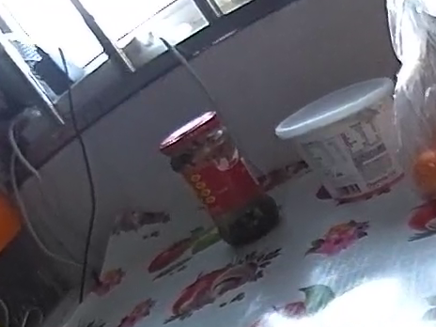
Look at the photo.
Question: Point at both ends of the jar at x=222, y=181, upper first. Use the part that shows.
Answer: x=185, y=124 and x=259, y=238

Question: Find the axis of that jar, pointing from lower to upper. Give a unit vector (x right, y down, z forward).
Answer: [-0.52, -0.83, -0.18]

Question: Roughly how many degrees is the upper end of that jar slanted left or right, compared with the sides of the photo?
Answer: 33° left

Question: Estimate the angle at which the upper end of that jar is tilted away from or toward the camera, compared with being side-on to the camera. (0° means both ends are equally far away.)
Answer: 12° toward

